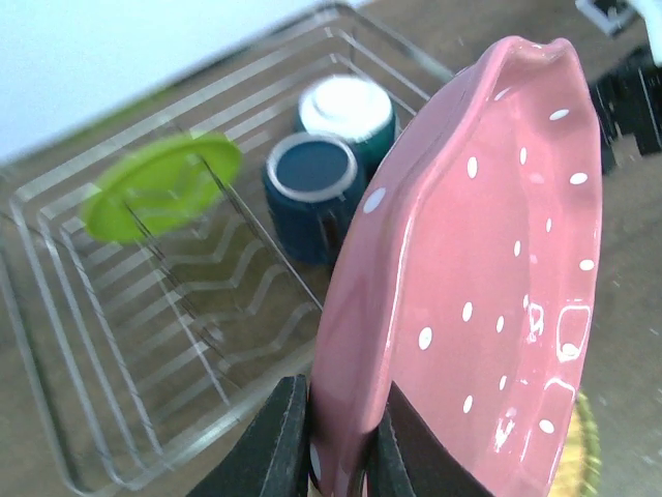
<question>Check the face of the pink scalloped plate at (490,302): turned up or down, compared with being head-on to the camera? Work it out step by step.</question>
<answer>Normal (right, down, forward): (0.69, 0.11, -0.71)
Result: Down</answer>
